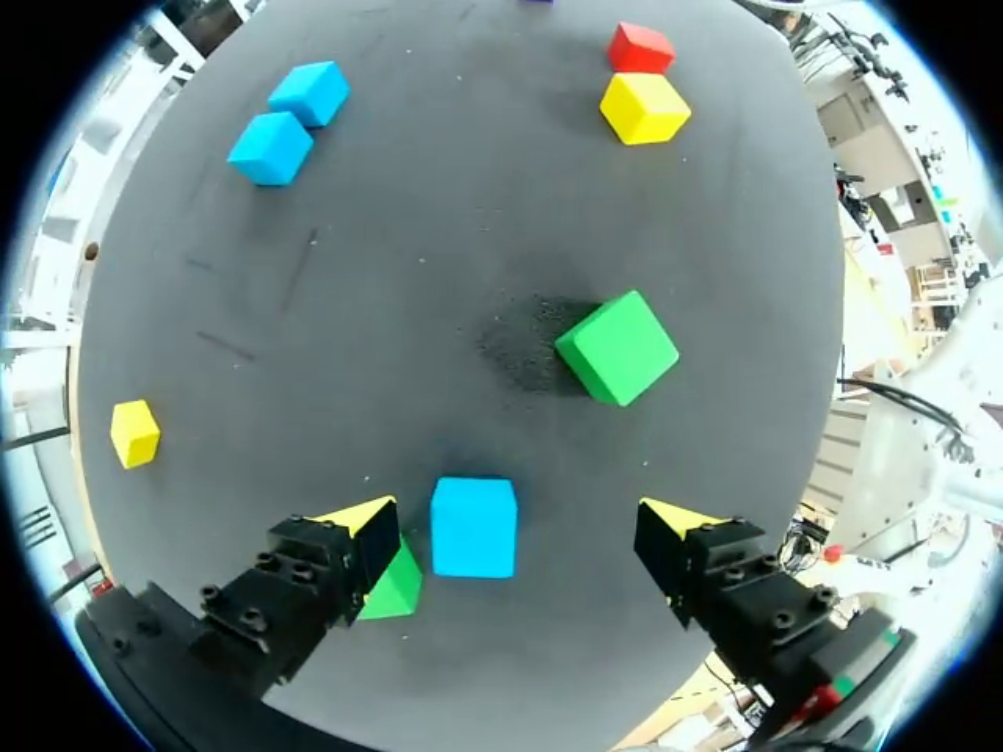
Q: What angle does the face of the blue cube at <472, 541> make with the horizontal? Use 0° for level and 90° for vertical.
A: 8°.
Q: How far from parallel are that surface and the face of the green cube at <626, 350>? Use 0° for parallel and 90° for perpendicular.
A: 7°.
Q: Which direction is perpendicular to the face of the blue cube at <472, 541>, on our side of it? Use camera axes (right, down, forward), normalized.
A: x=0.04, y=-0.10, z=-0.99
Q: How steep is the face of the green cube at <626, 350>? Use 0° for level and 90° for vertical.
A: 1°.
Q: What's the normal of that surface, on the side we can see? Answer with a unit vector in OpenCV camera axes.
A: x=0.03, y=0.02, z=-1.00
